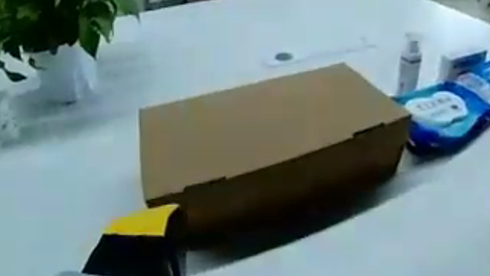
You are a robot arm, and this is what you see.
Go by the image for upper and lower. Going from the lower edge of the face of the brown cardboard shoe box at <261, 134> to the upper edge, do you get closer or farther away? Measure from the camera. Farther away
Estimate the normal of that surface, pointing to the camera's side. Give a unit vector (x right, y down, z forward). x=-0.13, y=-0.77, z=-0.63
